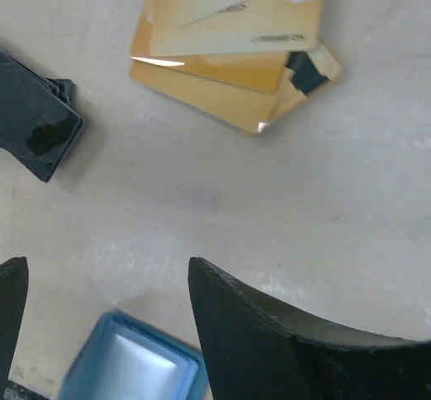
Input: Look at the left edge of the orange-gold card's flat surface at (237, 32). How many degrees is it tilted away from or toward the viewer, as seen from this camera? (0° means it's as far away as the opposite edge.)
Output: Away by 7 deg
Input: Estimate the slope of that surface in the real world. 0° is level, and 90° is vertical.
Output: 2 deg
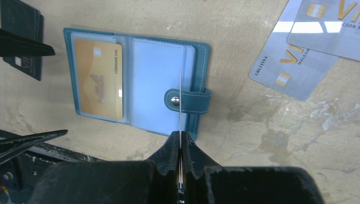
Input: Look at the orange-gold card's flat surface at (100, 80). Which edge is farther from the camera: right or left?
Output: Left
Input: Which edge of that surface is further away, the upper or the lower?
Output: Lower
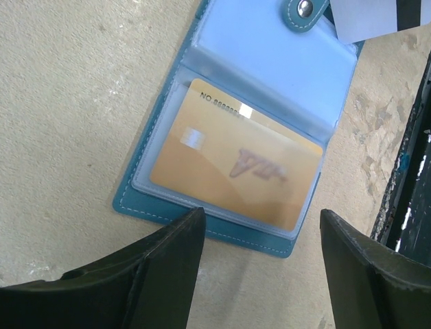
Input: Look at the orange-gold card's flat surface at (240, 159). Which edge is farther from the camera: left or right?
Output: Right
